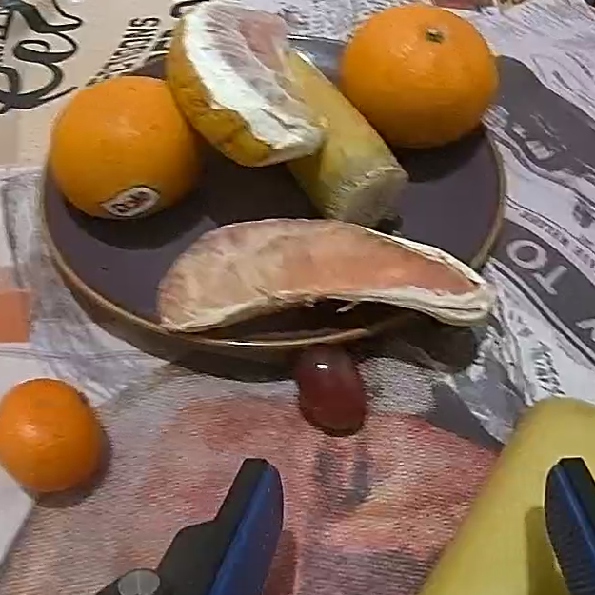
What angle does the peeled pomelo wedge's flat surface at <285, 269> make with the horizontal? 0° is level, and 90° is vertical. 7°
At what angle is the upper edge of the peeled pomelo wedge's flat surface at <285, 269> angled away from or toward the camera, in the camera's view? 44° away
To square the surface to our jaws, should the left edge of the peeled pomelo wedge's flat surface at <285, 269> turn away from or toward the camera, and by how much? turn it 1° away from the camera
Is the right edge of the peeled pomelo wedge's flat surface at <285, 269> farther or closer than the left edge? closer
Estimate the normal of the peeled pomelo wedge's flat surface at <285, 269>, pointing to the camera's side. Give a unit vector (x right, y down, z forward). x=-0.12, y=-0.65, z=-0.75
